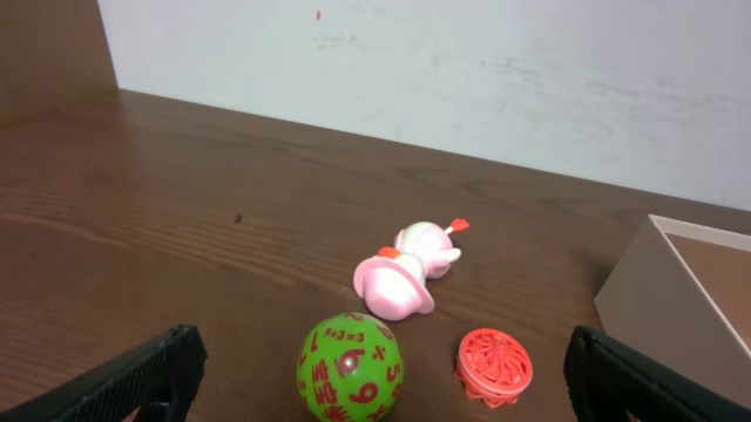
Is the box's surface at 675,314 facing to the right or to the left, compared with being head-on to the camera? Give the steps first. Normal (right, down, forward): (-0.97, -0.21, 0.14)
Result: Left.
